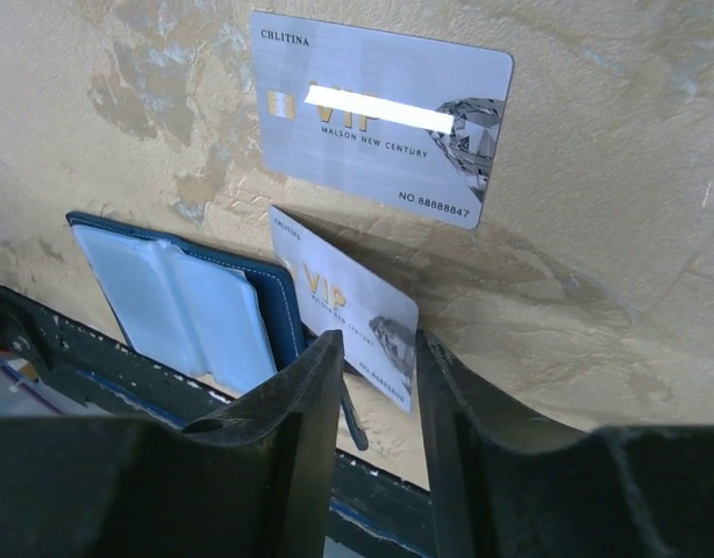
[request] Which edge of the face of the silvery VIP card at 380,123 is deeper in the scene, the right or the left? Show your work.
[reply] Normal (right, down, forward): [-0.48, 0.53, -0.70]
Result: Left.
